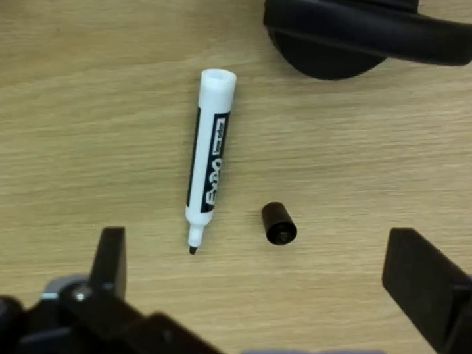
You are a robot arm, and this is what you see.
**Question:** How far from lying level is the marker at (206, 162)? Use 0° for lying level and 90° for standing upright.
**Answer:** 0°

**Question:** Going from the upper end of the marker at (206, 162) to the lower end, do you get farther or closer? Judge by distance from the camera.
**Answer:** farther

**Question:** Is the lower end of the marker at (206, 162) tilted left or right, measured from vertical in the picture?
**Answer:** left

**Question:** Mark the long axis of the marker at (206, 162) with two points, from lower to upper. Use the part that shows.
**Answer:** (193, 254) and (220, 69)

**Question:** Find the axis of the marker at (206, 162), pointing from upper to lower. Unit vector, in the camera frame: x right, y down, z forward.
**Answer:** [-0.15, 0.87, 0.47]

